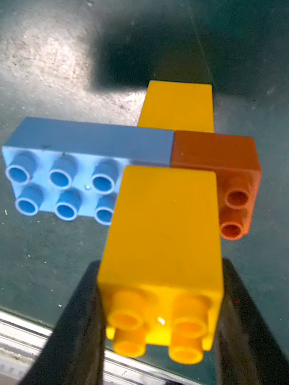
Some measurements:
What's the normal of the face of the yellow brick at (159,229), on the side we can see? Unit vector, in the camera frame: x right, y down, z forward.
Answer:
(0.01, -0.62, -0.79)
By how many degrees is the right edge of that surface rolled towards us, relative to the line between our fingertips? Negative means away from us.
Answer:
-1
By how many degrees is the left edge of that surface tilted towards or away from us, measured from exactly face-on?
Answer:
3 degrees towards
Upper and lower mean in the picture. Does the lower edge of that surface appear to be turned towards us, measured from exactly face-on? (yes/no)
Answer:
yes
